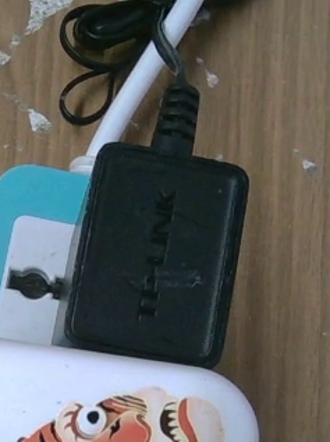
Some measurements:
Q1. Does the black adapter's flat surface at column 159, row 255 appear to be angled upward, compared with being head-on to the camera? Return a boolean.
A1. true

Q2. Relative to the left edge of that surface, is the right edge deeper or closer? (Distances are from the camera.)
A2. deeper

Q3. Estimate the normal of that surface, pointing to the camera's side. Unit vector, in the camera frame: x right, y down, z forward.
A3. x=0.20, y=-0.30, z=-0.93

